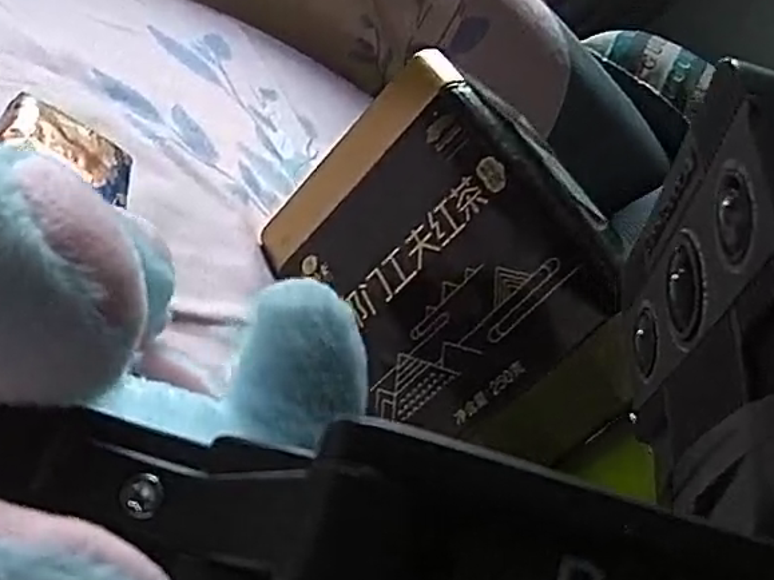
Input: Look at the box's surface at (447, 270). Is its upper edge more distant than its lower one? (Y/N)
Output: Y
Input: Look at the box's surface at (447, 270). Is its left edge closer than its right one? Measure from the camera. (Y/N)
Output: N
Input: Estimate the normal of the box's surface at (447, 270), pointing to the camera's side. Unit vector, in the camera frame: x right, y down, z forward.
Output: [-0.60, -0.23, -0.77]
